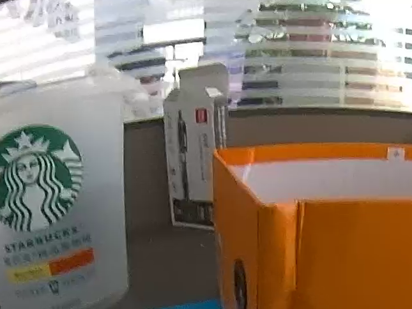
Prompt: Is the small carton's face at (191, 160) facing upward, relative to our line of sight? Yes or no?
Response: no

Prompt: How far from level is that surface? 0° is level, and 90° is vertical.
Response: 88°

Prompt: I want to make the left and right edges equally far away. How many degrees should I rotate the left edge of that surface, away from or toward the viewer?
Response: turn it toward the viewer by 46°

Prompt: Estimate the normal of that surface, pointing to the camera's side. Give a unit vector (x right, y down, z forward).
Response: (-0.68, 0.16, -0.71)

